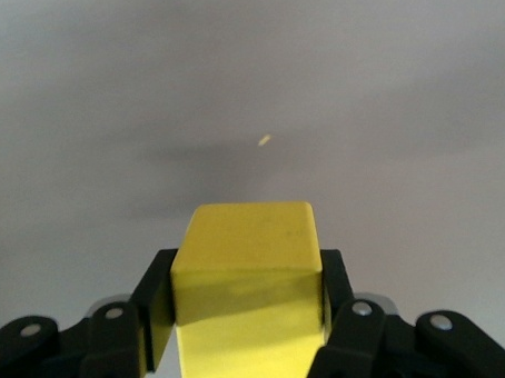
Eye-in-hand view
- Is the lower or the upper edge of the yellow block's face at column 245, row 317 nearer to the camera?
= Upper.
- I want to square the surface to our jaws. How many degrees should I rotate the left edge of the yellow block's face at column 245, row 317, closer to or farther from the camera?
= Turn it 5° closer to the camera.
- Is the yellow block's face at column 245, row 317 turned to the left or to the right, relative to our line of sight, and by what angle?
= 10° left.
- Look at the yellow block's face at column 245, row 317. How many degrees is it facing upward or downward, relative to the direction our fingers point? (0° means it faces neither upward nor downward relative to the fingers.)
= 3° down.
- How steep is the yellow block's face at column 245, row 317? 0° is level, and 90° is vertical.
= 12°.
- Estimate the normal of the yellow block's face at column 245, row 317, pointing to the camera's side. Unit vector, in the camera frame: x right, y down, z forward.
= (-0.13, 0.34, -0.93)
